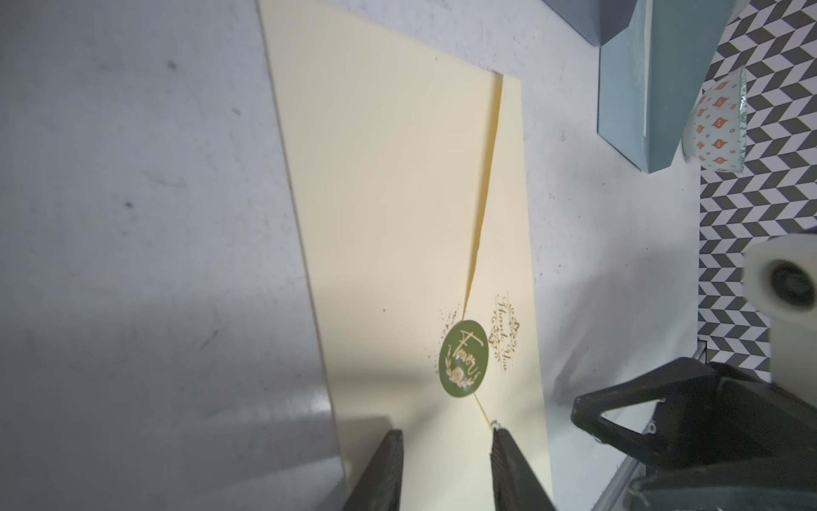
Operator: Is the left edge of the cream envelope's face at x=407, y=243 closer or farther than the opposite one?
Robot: closer
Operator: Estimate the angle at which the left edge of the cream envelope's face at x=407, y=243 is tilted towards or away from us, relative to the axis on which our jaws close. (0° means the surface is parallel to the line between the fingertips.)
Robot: towards by 40 degrees
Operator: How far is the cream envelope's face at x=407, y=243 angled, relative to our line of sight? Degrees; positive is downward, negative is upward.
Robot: -4
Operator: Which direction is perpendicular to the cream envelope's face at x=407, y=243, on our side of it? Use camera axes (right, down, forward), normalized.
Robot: [0.58, -0.02, -0.81]
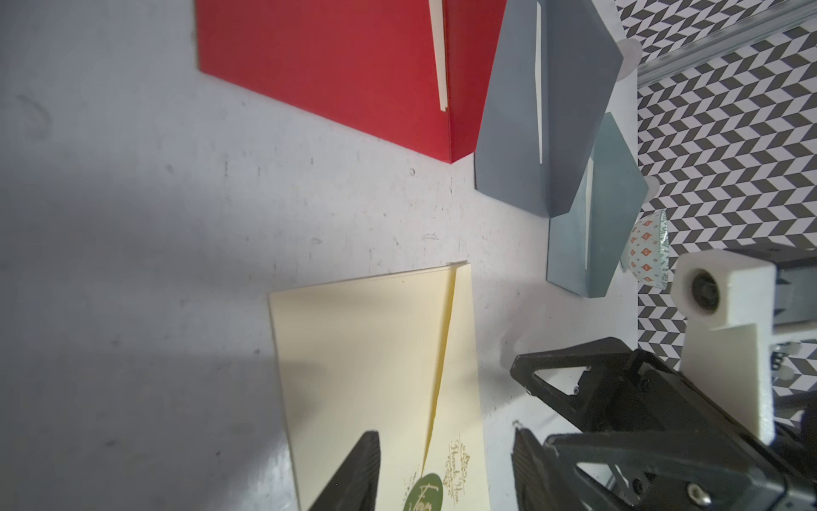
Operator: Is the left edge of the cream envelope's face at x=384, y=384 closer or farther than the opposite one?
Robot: closer
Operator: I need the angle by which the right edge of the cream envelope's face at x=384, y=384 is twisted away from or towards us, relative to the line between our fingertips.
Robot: away by 46 degrees
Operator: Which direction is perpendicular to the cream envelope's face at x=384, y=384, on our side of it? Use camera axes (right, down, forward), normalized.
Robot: [0.66, -0.06, -0.75]
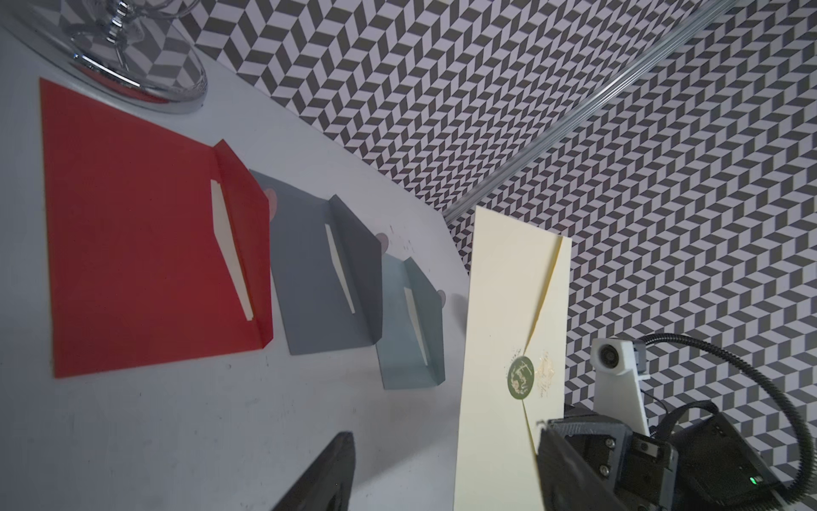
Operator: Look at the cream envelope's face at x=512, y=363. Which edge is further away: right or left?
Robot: right
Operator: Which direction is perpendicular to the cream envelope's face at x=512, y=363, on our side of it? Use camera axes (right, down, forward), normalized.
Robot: [0.37, -0.10, -0.92]
